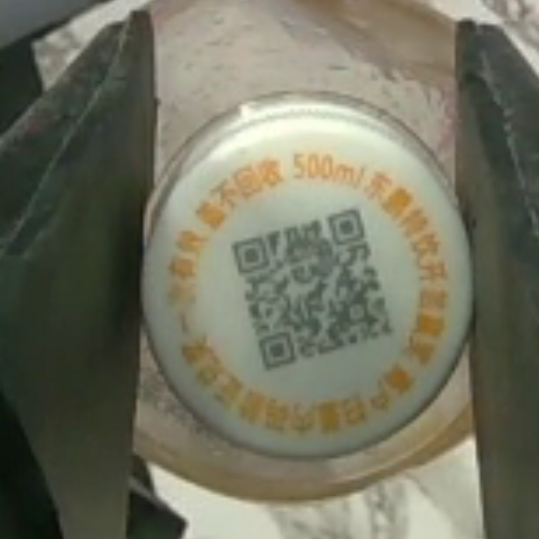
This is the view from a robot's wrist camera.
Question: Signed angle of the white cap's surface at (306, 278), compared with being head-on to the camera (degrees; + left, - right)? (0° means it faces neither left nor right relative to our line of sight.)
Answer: -1

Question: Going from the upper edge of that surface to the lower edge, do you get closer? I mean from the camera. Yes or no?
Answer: no

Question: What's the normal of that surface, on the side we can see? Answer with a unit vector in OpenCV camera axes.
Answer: [0.00, 0.19, -0.98]

